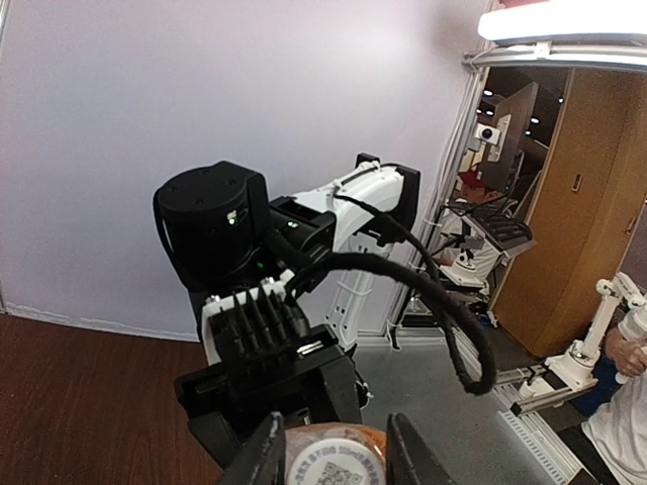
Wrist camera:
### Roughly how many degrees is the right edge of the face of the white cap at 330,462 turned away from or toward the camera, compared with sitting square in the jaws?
Away from the camera by 13°.

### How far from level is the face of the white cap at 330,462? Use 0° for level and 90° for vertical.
26°.

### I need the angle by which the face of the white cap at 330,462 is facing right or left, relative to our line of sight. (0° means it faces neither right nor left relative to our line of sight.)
Right by 13°.

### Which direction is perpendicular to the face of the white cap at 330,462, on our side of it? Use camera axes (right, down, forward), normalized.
[0.20, -0.67, -0.71]

